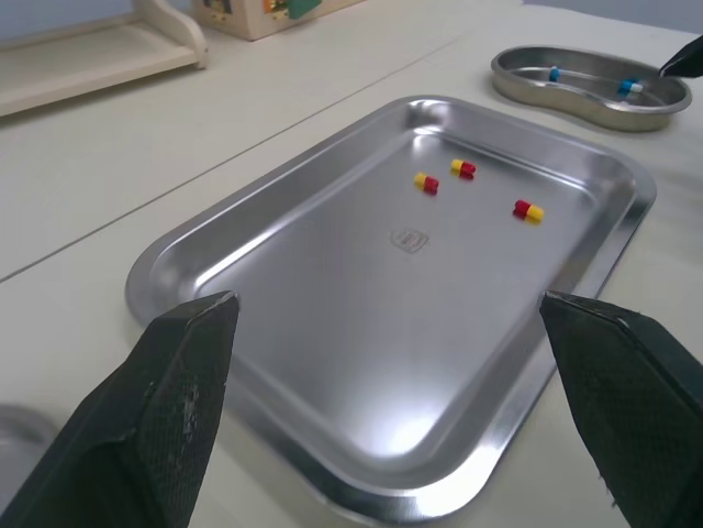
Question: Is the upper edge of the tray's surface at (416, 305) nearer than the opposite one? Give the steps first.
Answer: Normal (right, down, forward): (-0.01, -0.71, -0.70)
Result: No.

